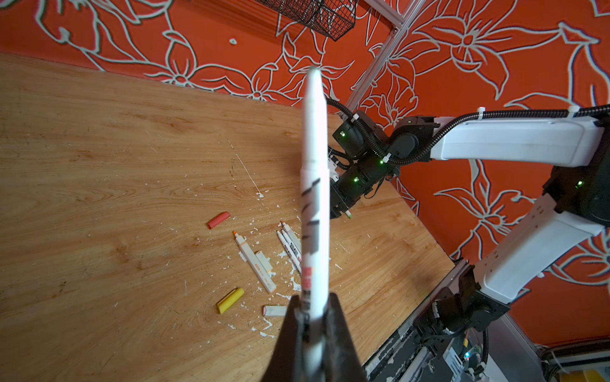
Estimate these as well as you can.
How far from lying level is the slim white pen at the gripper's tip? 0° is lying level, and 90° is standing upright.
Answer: 38°.
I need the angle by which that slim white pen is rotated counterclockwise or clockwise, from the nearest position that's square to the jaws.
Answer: CW by 1°.
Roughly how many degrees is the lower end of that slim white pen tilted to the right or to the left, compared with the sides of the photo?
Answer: 0°.
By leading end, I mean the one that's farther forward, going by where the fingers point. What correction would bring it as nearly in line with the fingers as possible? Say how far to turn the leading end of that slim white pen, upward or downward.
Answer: Turn it down by 61°.
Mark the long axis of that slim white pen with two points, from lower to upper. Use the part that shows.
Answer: (314, 381) and (315, 67)
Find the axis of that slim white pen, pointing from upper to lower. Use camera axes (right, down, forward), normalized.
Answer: [0.00, 1.00, 0.00]
